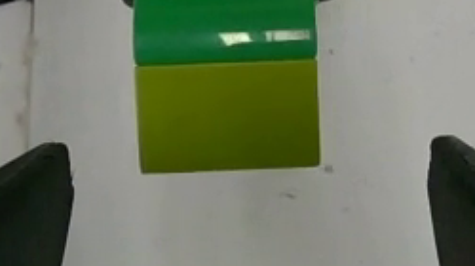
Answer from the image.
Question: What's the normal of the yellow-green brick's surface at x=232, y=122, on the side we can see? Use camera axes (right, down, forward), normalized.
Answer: [-0.03, 0.21, -0.98]

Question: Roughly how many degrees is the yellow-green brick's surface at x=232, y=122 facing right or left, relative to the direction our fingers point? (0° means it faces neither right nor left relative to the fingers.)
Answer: 2° right.

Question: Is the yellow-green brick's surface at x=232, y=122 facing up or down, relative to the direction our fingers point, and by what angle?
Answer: 43° up.

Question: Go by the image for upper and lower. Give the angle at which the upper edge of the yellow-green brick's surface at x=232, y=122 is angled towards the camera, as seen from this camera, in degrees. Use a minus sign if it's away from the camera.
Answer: 11

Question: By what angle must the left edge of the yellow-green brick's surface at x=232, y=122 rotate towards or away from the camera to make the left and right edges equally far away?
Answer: Turn it 2° towards the camera.

